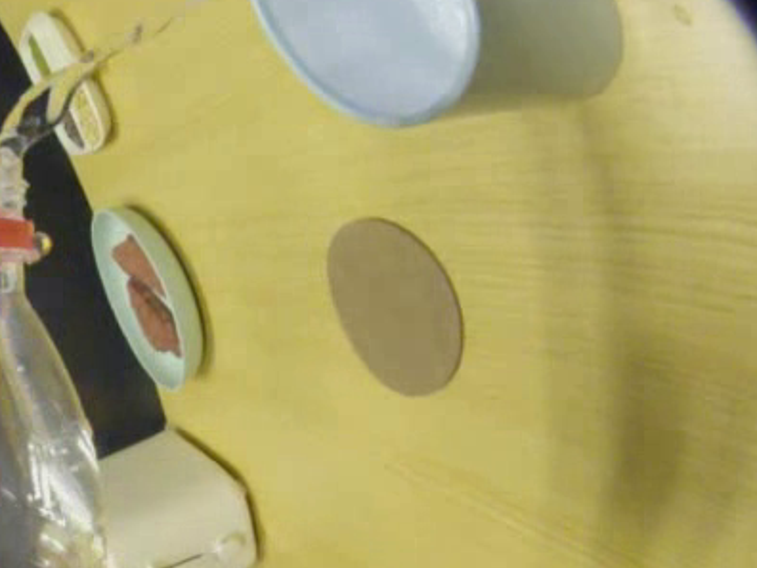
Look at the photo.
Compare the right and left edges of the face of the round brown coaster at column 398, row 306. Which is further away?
The left edge.
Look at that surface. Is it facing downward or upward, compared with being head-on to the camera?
Downward.
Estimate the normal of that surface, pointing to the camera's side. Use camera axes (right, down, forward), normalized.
(-0.71, 0.27, -0.64)
